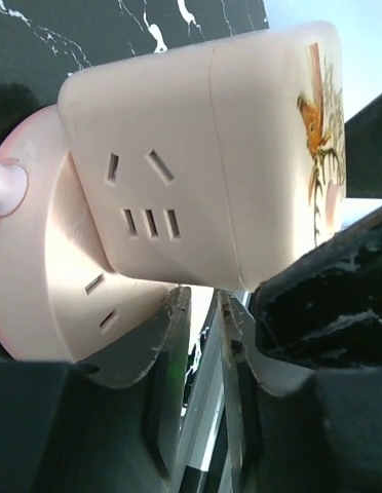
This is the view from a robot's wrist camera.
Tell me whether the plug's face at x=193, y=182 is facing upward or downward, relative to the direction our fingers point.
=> upward
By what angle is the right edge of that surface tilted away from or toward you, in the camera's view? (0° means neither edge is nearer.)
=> toward me by 29°
